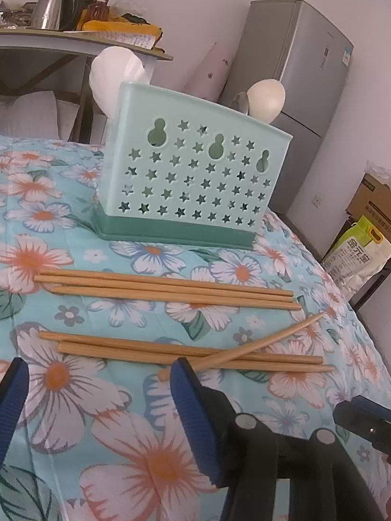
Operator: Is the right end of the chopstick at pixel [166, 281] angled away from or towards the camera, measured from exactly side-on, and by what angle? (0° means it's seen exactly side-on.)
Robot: 28° away
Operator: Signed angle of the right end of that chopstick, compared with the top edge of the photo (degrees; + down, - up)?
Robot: 5
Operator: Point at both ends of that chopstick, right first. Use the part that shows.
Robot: [293, 294] and [38, 270]
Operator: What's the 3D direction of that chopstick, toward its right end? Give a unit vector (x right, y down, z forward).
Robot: (0.88, 0.11, 0.47)
